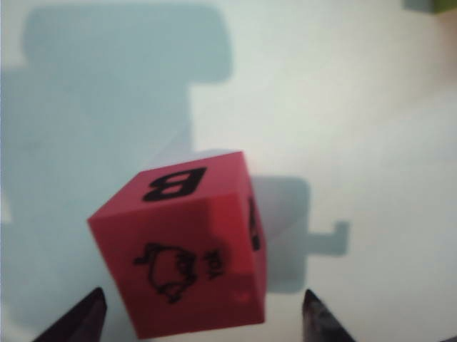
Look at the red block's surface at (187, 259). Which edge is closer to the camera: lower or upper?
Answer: Upper
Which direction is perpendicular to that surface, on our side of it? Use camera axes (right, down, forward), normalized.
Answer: (-0.05, 0.29, -0.96)
